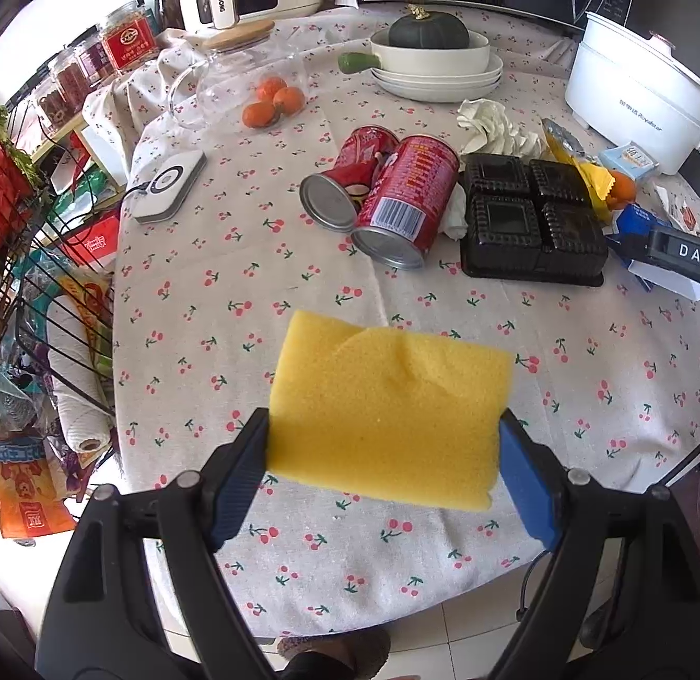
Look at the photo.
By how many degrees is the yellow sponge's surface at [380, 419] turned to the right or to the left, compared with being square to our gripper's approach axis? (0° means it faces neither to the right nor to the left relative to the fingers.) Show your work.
Normal (right, down, forward): (-0.06, -0.19, -0.98)
Fingers: (0.08, -0.29, 0.95)
Result: 1° right
